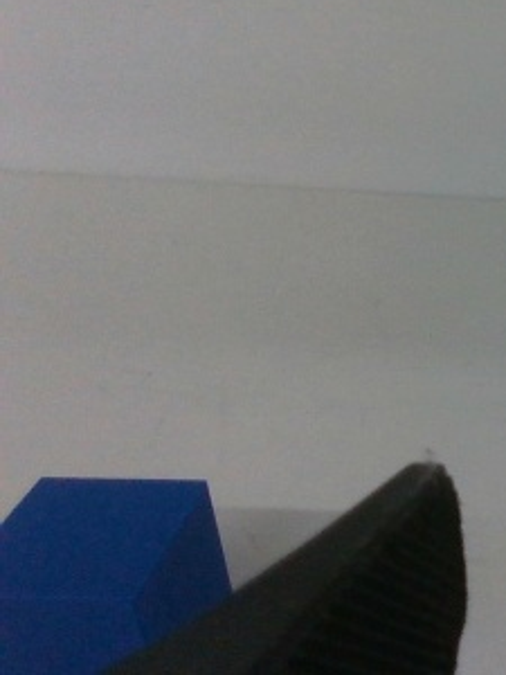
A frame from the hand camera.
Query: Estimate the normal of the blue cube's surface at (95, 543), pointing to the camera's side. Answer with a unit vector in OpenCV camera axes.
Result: (-0.12, -0.86, -0.49)
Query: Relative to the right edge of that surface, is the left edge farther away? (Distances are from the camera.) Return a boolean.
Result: true
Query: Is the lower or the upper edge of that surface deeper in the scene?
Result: the upper edge
